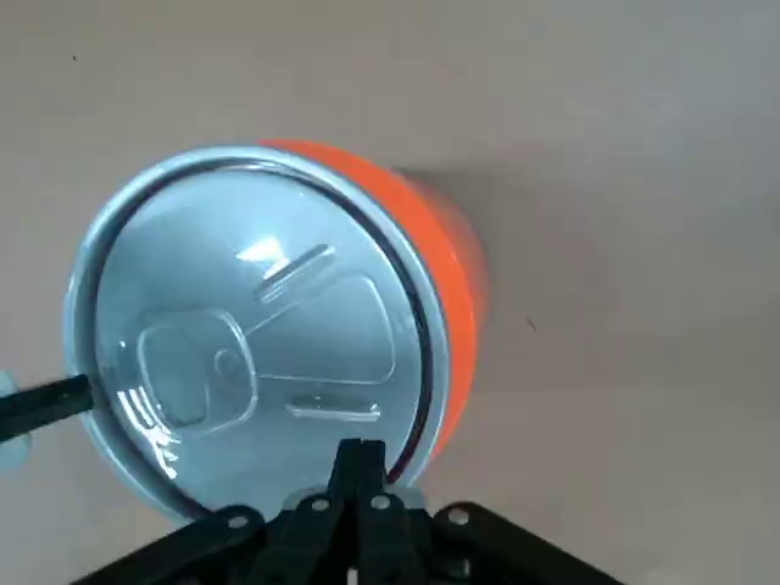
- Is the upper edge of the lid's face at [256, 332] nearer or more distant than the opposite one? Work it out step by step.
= Normal (right, down, forward): x=-0.21, y=0.14, z=-0.97
Result: Nearer
